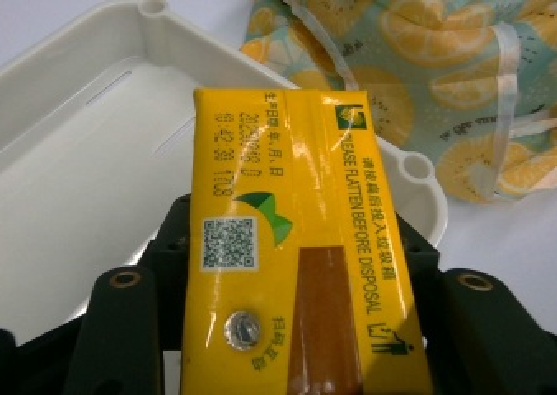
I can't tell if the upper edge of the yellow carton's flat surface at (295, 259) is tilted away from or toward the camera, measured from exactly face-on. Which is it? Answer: Away from the camera.
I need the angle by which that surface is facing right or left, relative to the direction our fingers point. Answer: Right by 4°.
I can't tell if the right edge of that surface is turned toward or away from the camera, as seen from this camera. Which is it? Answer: Away from the camera.
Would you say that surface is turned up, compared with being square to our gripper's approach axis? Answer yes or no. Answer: Yes.
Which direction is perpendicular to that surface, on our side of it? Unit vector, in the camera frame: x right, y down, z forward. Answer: x=0.14, y=-0.40, z=-0.91
